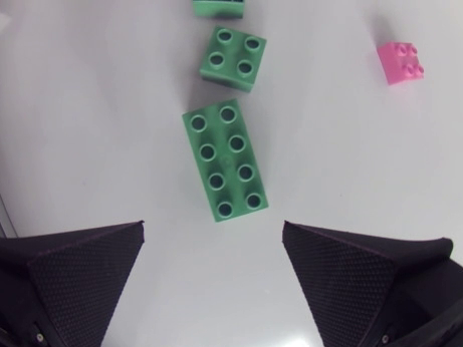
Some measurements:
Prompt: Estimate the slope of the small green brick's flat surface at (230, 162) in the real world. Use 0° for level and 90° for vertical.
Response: 1°

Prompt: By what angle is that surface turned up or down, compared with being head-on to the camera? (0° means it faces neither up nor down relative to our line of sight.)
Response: down by 3°

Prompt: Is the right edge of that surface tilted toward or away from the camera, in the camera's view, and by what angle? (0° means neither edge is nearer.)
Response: away from the camera by 2°

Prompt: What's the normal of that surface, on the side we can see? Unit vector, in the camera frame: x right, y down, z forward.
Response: (0.04, 0.10, -0.99)

